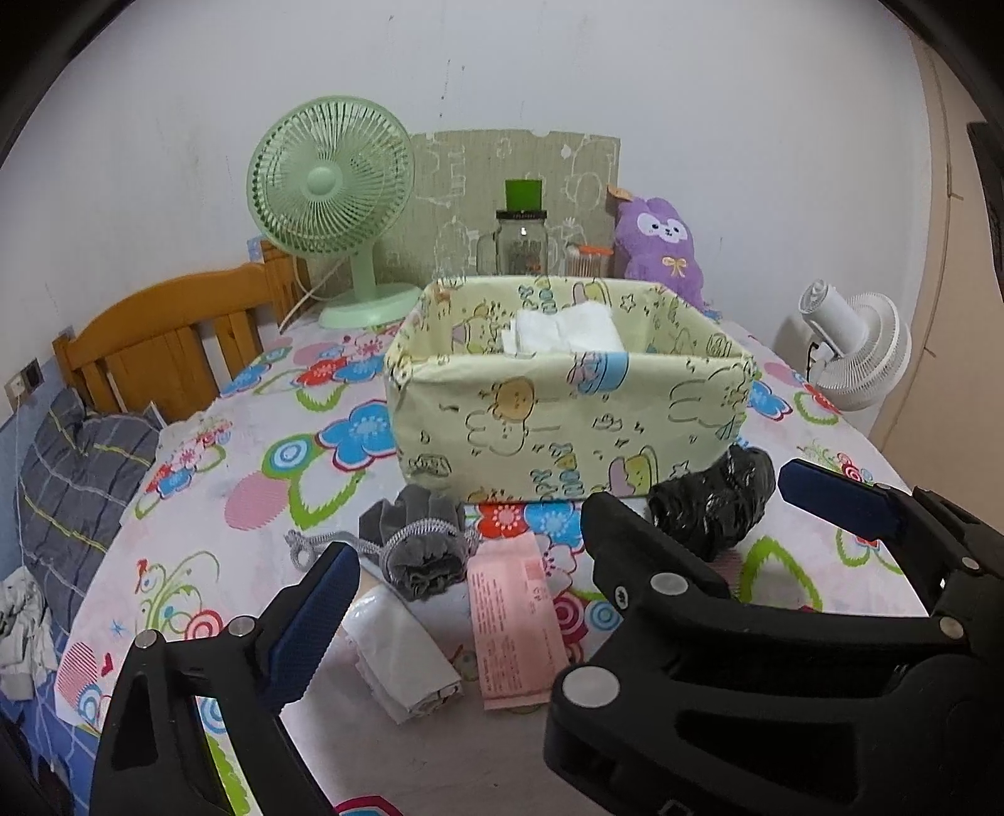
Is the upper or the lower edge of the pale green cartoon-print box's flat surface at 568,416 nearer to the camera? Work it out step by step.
Normal (right, down, forward): x=0.06, y=0.56, z=-0.83
Result: upper

